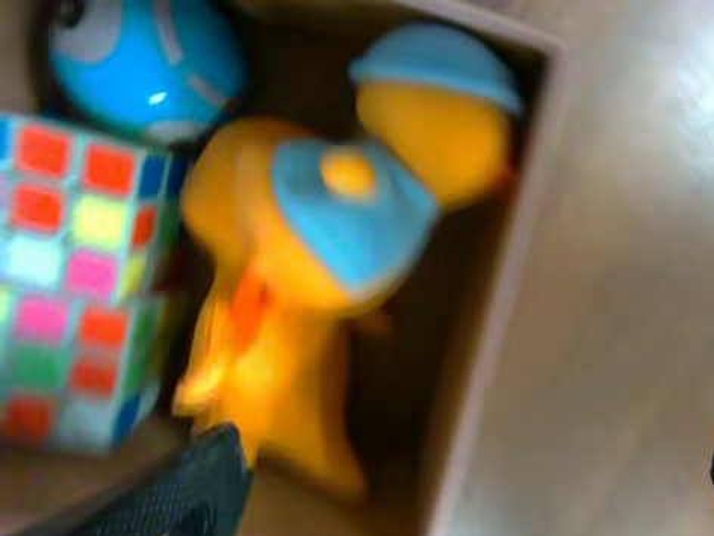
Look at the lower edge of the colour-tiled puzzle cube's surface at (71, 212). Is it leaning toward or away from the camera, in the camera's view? Away from the camera
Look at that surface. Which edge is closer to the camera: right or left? The right edge
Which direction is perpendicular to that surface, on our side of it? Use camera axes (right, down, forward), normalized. x=-0.08, y=0.21, z=-0.97
